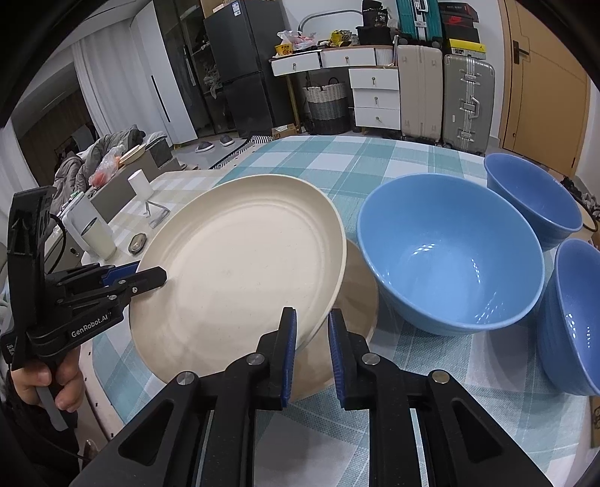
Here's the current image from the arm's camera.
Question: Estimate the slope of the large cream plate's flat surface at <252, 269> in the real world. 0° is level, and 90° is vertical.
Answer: 14 degrees.

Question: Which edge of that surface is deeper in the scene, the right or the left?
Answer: Left.

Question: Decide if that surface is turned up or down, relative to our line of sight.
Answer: Up.

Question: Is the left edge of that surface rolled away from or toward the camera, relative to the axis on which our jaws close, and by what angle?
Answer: Away by 11 degrees.

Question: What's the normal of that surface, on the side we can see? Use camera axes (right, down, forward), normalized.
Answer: [-0.22, -0.47, -0.86]

